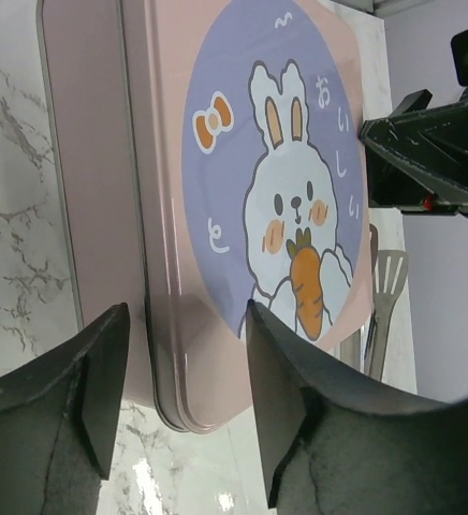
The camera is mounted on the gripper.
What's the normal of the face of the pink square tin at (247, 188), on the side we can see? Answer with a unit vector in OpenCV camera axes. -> (0.81, 0.02, -0.59)
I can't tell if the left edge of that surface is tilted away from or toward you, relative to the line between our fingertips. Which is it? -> Toward.
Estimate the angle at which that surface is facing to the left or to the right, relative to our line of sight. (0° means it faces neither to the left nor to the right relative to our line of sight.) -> 56 deg right.
